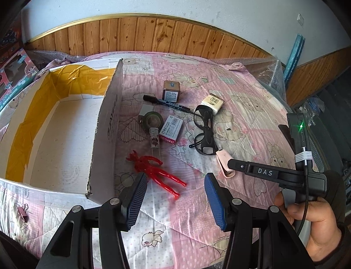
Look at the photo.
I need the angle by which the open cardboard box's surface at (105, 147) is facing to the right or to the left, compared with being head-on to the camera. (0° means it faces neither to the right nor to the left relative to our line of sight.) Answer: to the right by 76 degrees
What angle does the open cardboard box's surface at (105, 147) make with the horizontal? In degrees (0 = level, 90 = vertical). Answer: 89 degrees
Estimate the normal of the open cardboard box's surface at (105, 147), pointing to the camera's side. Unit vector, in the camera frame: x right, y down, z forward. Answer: (0.96, -0.01, 0.27)
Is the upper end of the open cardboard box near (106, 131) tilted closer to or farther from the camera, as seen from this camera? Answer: farther from the camera
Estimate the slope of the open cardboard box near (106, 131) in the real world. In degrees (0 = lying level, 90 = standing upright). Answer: 7 degrees
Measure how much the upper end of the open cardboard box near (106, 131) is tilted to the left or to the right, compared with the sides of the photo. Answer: to the right by 7 degrees
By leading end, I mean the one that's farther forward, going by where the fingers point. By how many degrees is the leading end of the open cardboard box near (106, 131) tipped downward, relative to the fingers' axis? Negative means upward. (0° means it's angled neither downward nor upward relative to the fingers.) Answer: -47
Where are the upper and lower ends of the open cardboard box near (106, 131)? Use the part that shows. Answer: (123, 59) and (104, 204)
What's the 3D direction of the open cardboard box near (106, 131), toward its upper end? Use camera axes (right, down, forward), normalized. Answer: (-0.15, -0.86, 0.50)
